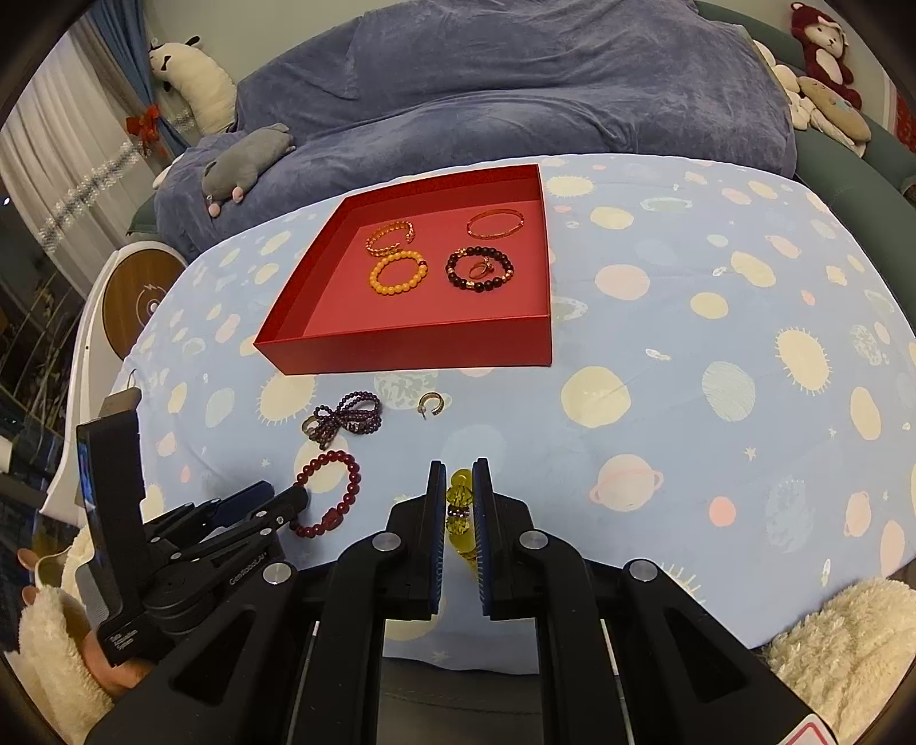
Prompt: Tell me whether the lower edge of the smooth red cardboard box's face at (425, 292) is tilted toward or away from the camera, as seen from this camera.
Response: toward the camera

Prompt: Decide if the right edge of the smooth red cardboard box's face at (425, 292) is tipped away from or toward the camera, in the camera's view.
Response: toward the camera

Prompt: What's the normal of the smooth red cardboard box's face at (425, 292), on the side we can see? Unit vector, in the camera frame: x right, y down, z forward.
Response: x=-0.24, y=-0.55, z=-0.80

